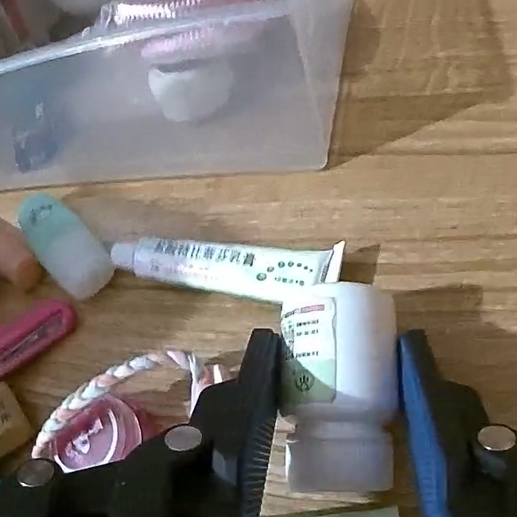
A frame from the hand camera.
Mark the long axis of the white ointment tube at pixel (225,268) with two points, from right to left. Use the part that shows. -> (342,280) and (109,254)
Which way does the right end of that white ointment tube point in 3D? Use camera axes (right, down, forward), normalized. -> (0.93, 0.09, -0.36)
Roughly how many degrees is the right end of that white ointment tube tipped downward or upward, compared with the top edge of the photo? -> 7 degrees down.
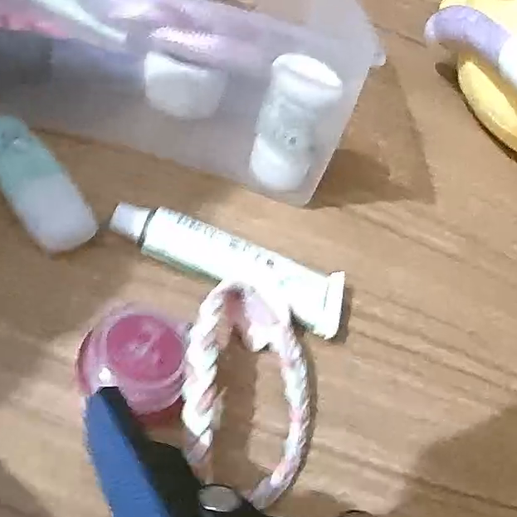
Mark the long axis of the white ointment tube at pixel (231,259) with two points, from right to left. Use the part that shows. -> (346,309) and (112,214)
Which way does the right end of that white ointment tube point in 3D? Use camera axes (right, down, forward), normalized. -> (0.93, 0.35, 0.12)
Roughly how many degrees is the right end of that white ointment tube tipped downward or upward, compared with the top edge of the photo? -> 22 degrees down.
